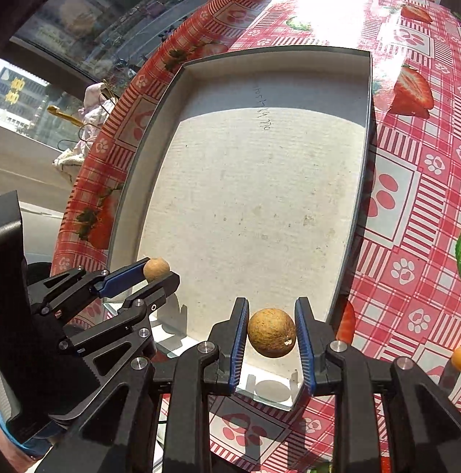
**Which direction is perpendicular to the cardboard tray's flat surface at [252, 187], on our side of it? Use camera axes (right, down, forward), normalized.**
(-0.46, -0.12, -0.88)

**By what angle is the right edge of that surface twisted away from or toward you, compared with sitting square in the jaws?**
toward me by 17 degrees

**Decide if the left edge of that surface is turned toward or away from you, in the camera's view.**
away from me

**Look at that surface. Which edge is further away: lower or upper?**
the upper edge

